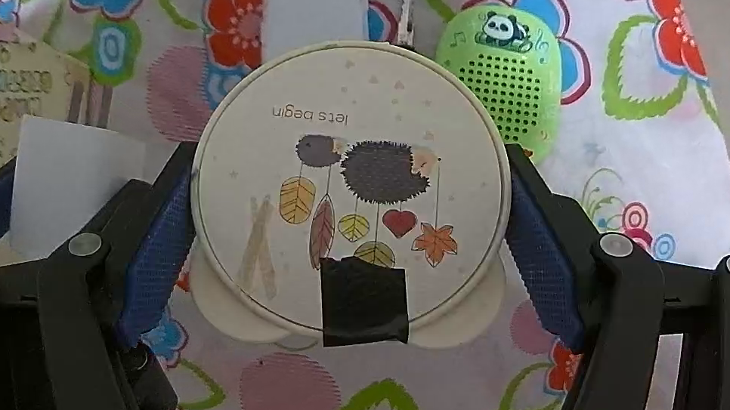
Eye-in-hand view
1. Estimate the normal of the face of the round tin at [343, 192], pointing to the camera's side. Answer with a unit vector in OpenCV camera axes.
x=0.03, y=-0.22, z=-0.97
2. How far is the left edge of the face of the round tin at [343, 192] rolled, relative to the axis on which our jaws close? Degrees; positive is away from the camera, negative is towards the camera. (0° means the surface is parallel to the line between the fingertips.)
0
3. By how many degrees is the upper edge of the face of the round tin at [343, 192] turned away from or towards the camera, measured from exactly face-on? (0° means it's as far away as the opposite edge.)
14° away from the camera
